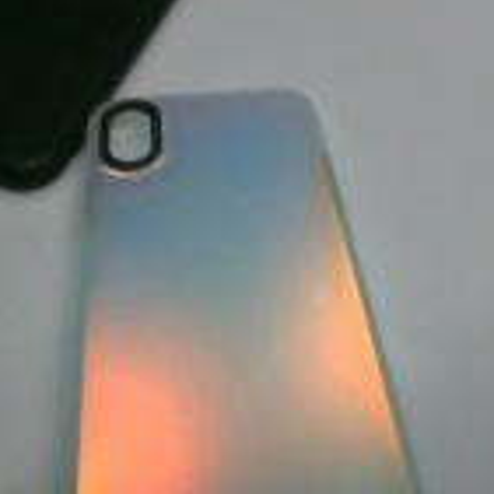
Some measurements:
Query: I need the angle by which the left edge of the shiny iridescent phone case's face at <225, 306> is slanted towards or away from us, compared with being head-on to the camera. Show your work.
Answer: Normal (right, down, forward): [0.05, -0.62, -0.78]
Result: Towards us by 2 degrees.
